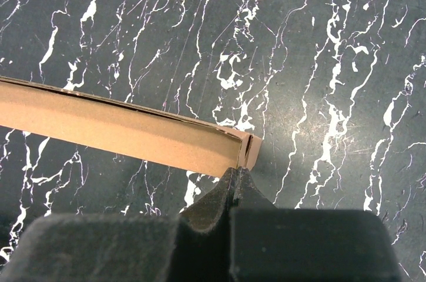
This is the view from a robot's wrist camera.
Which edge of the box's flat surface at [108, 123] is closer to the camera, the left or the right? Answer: The right edge
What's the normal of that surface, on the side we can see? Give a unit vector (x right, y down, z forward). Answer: (-0.24, 0.16, -0.96)
